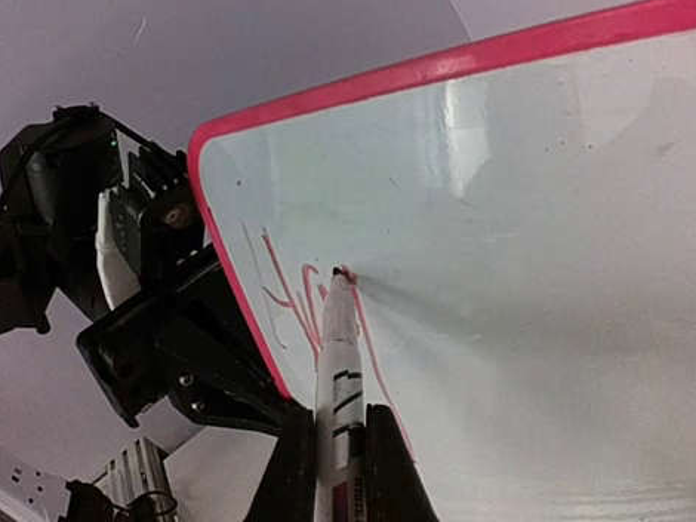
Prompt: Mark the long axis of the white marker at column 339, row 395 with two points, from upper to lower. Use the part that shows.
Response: column 341, row 269 and column 338, row 521

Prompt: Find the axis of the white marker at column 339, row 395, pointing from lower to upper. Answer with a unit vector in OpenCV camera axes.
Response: [-0.01, -0.42, 0.91]

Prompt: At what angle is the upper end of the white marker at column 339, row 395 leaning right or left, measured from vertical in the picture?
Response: 1 degree right

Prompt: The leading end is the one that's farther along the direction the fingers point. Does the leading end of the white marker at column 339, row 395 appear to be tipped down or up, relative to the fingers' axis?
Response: Down

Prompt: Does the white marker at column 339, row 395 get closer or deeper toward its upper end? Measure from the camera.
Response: Deeper

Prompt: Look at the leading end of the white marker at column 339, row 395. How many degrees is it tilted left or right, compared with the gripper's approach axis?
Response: 0 degrees

